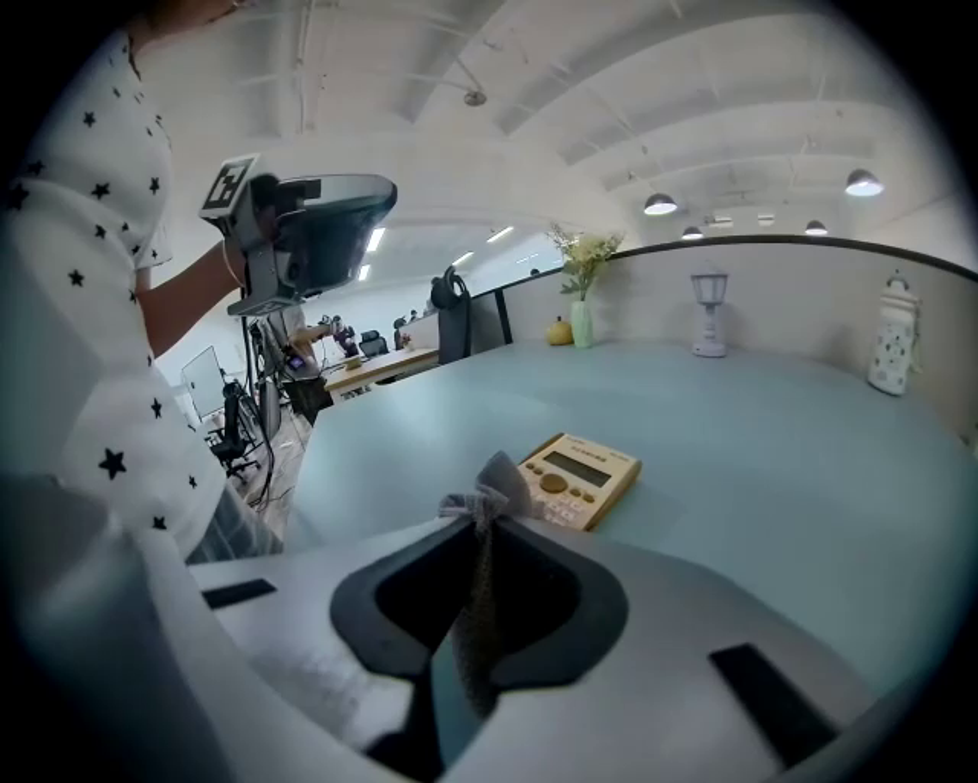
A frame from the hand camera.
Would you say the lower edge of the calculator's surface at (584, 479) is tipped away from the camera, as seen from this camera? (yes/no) No
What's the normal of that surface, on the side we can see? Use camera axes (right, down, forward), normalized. [-0.23, -0.91, -0.35]
